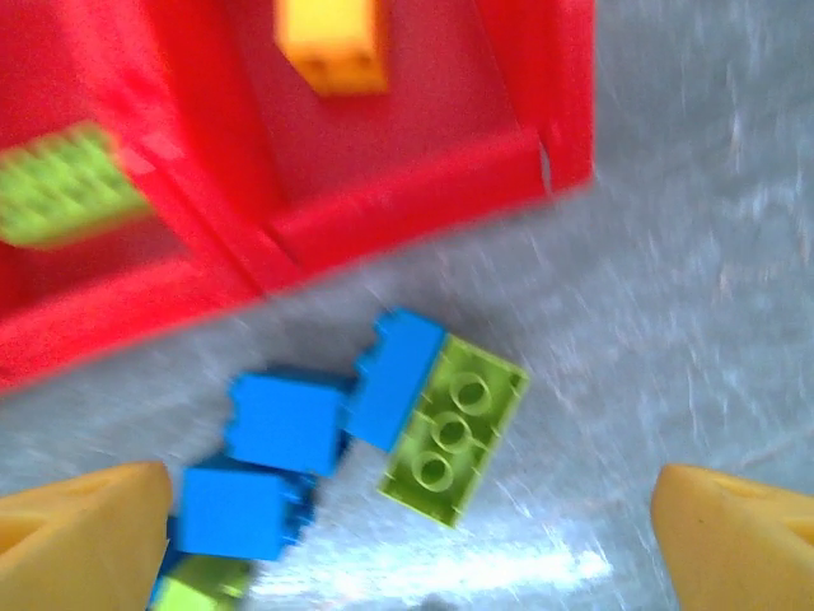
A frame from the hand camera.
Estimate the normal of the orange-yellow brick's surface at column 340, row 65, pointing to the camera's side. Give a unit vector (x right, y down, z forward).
(0.04, 1.00, -0.05)
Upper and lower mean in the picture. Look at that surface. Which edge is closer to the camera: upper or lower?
upper
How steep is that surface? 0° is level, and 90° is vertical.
86 degrees
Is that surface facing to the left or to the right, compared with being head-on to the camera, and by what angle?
0 degrees
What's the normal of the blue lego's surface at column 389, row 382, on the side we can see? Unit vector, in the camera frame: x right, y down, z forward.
(-0.11, 0.01, -0.99)
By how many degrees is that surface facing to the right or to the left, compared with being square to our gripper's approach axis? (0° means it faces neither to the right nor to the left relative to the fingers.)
left by 6 degrees
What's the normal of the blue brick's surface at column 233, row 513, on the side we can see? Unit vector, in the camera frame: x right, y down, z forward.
(-0.12, 0.01, -0.99)
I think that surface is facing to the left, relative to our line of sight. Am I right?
yes
